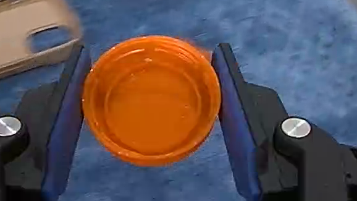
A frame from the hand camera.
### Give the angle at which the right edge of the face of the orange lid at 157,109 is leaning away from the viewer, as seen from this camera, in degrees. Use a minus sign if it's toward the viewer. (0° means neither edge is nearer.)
-7

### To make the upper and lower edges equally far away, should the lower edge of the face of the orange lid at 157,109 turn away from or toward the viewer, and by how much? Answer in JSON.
{"turn": "toward", "degrees": 2}

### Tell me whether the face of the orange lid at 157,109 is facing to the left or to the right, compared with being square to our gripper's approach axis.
Left

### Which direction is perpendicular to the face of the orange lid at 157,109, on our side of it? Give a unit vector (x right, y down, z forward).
x=-0.07, y=0.01, z=-1.00

